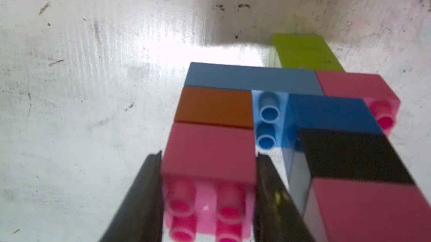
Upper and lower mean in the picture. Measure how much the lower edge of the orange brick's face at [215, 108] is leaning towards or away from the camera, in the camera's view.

Towards the camera by 47°

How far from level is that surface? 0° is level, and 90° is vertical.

88°

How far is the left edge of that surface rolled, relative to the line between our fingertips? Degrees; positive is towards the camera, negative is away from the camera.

-2

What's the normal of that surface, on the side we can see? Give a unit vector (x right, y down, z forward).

[-0.03, -0.70, -0.71]

